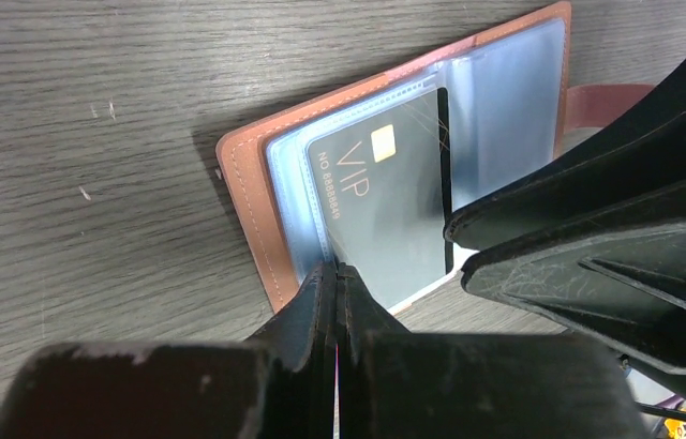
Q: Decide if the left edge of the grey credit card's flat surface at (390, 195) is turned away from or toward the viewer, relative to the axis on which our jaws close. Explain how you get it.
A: Normal (right, down, forward): [0.52, 0.34, -0.79]
Line between the fingertips: [1.00, 0.00, 0.01]
Result: Toward.
